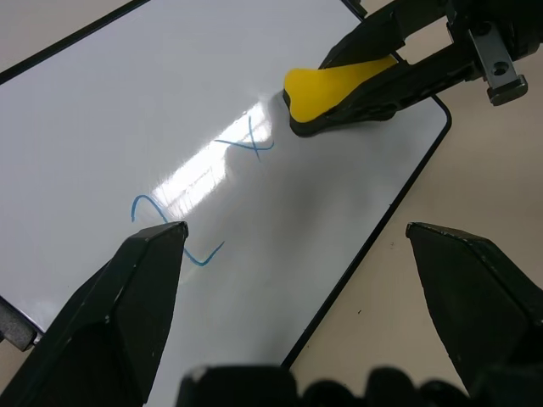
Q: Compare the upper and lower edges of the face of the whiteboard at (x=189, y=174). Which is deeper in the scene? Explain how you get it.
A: Normal (right, down, forward): x=0.34, y=-0.24, z=-0.91
Result: The upper edge.
